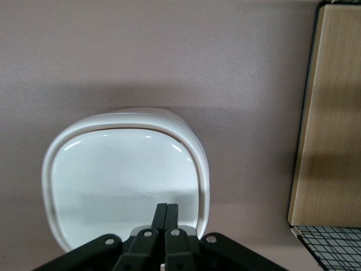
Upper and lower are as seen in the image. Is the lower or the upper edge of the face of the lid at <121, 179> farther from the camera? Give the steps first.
Normal (right, down, forward): x=0.04, y=0.23, z=-0.97
Result: the lower edge

